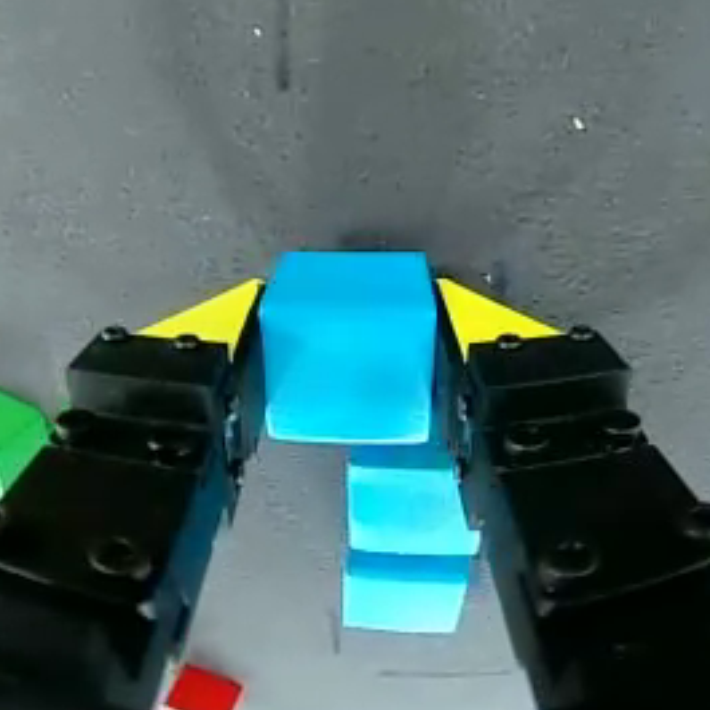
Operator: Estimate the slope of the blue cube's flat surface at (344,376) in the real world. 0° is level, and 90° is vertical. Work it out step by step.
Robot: Normal (right, down, forward): [-0.10, 0.50, -0.86]
Up: [-0.16, 0.49, -0.86]
Result: 4°.
